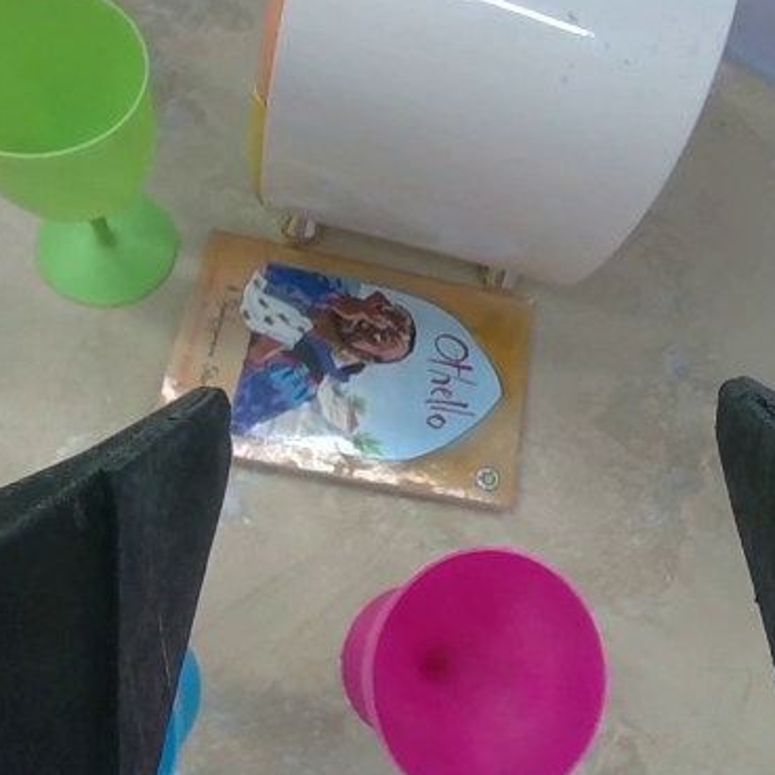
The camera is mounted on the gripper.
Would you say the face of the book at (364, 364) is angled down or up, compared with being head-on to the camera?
up
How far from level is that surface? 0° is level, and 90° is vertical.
2 degrees
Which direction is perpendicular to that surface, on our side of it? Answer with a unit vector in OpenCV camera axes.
[0.14, -0.31, -0.94]
